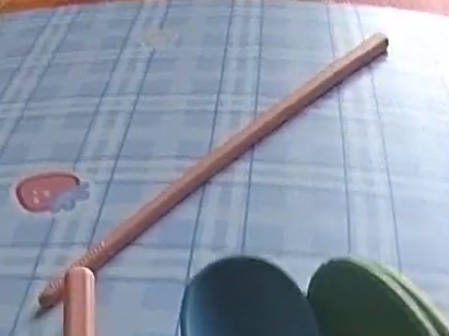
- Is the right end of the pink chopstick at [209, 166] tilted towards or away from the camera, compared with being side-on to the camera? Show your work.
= Ends: right [387, 38]; left [37, 307]
Axis, left to right (right, down, forward): (0.61, -0.50, 0.61)
Result: Away from the camera.
